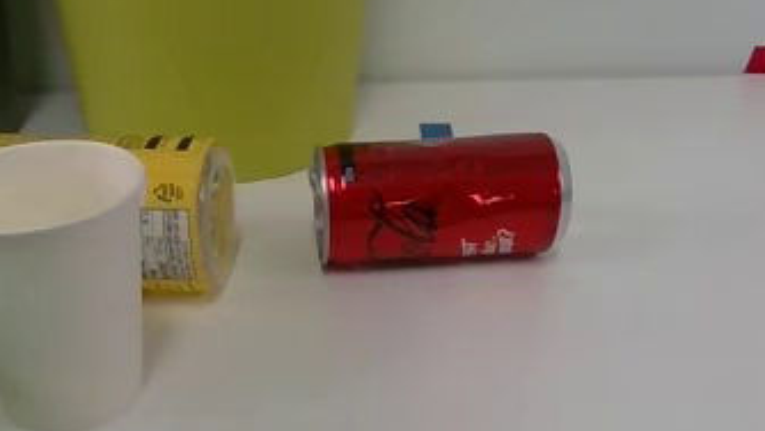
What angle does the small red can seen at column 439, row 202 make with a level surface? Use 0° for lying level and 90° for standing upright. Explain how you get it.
Ends: left column 314, row 211; right column 571, row 193
Axis, right to left (right, down, forward): (-0.99, 0.07, -0.16)
Up: (0.02, -0.90, -0.43)
Result: 1 deg
